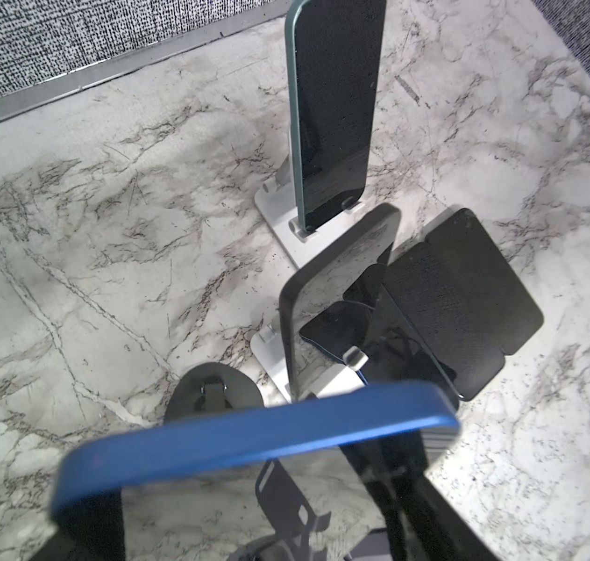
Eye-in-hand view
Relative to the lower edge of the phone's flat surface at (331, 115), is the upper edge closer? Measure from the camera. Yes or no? yes
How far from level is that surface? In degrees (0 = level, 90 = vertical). 59 degrees
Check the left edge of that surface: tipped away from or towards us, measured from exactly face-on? towards
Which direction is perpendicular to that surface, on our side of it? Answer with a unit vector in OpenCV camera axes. (0.63, 0.58, -0.52)
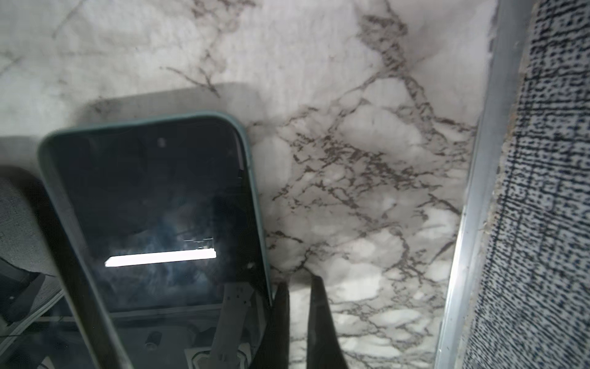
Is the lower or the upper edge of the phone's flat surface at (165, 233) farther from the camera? lower
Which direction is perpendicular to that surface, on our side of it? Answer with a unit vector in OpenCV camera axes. (0.10, 0.31, -0.95)
